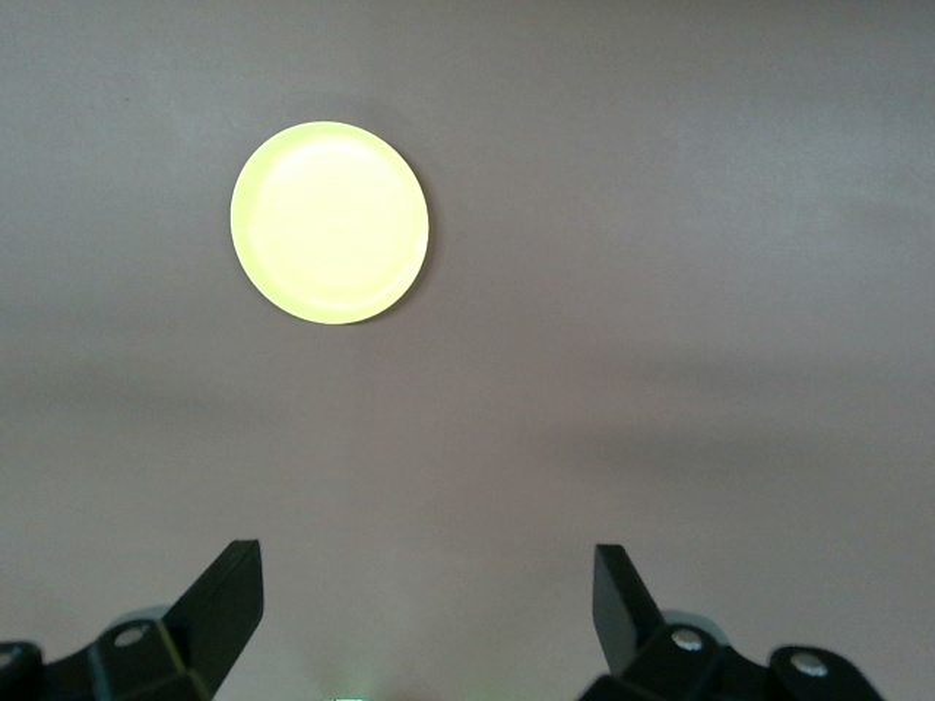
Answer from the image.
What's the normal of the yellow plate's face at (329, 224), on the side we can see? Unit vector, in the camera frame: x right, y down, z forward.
[-0.01, 0.23, -0.97]
